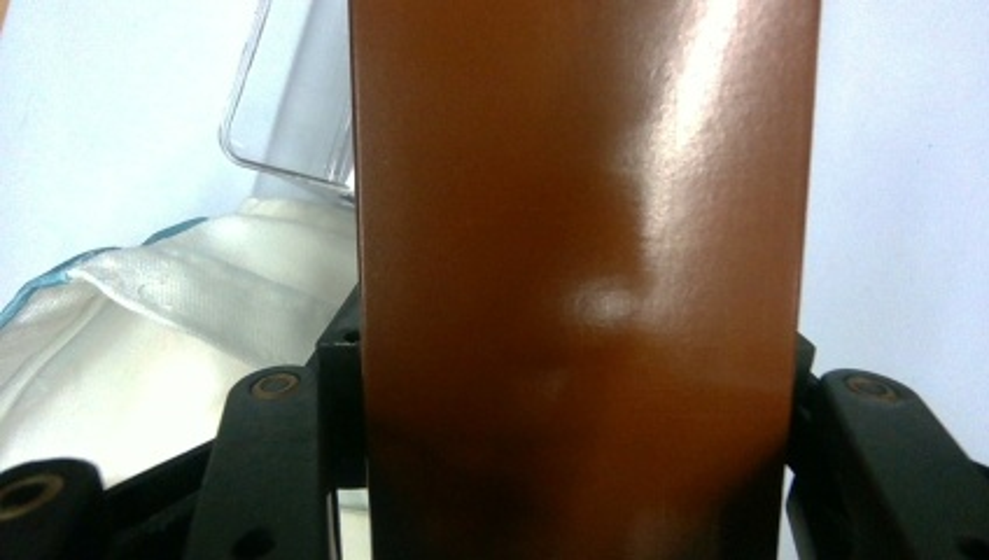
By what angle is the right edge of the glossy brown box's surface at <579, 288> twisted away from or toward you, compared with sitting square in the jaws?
toward by 2°
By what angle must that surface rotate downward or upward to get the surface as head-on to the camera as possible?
turn it up by 10°
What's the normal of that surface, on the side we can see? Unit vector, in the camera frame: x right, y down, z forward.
(-0.04, 0.16, -0.99)
